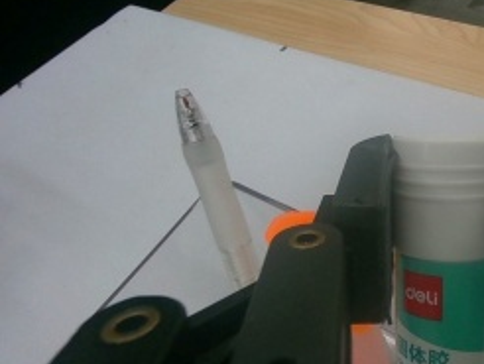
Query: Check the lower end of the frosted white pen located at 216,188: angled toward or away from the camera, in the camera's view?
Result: Away.
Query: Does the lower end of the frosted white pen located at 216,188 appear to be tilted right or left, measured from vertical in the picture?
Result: Right.
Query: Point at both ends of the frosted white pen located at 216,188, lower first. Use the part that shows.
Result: 250,283 and 181,89
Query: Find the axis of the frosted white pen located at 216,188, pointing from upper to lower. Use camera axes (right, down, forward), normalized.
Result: x=0.28, y=0.91, z=0.32
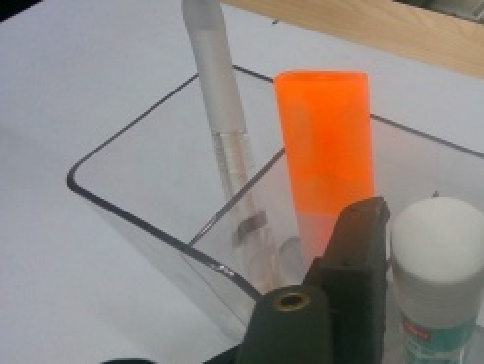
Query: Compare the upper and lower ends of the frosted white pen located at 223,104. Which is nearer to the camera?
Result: Upper.
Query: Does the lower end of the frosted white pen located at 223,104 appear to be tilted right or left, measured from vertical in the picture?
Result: Right.
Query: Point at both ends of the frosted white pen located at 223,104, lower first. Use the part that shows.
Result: 243,195 and 200,0
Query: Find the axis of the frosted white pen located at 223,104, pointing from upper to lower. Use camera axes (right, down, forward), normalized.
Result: x=0.18, y=0.94, z=0.31
